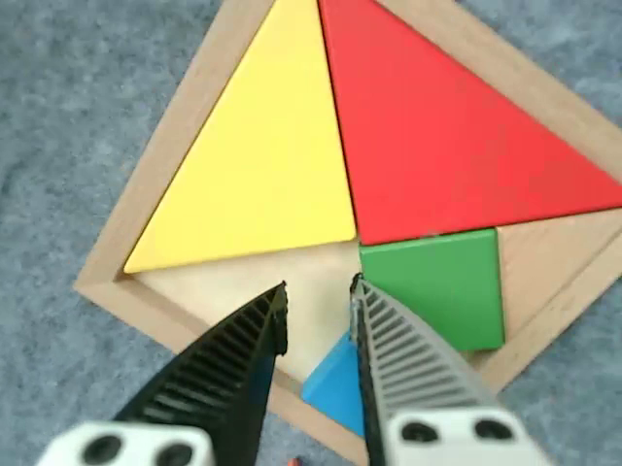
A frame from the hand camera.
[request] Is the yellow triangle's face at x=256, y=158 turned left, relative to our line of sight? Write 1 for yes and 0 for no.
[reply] 1
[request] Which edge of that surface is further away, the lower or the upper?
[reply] lower
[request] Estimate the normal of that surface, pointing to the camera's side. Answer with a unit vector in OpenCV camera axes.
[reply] (-0.11, 0.30, -0.95)
